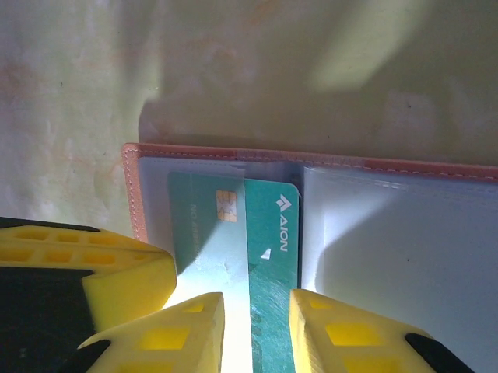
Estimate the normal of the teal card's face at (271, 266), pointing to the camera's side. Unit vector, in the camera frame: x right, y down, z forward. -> (-0.49, 0.22, -0.84)
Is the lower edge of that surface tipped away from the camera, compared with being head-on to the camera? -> Yep.
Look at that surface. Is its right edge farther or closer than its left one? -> Closer.
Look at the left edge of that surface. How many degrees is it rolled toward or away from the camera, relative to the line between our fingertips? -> 29° away.
